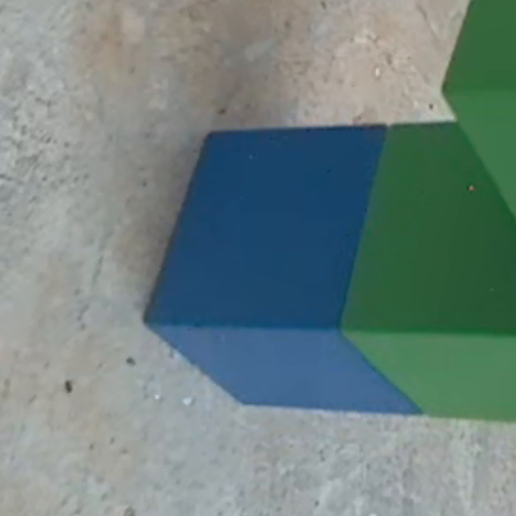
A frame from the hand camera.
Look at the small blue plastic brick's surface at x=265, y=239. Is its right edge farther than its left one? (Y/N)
N
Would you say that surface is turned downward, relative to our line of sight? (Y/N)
N
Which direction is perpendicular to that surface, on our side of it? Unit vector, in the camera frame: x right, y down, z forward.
(-0.53, -0.41, -0.74)
